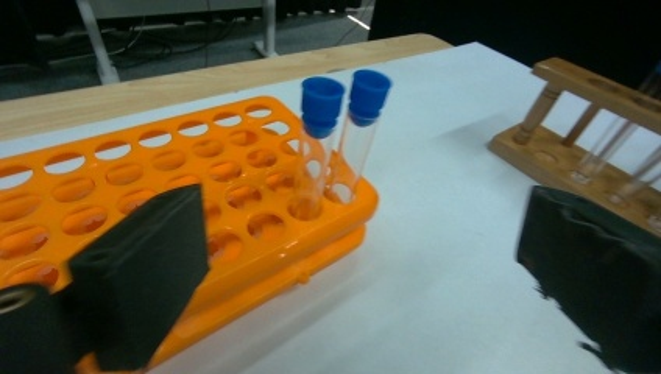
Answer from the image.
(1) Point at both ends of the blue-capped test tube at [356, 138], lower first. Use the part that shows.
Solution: [337, 202] and [377, 71]
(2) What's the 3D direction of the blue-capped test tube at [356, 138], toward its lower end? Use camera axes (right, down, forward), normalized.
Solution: (-0.17, 0.65, 0.74)
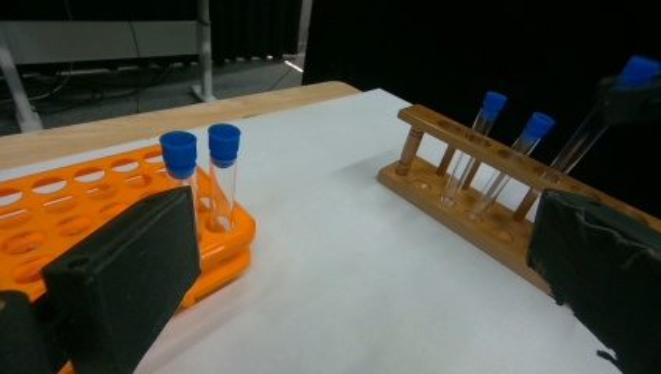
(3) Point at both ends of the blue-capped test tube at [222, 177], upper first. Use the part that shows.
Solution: [225, 123] and [220, 231]
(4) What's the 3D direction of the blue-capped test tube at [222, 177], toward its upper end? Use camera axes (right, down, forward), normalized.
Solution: (0.23, -0.76, -0.61)
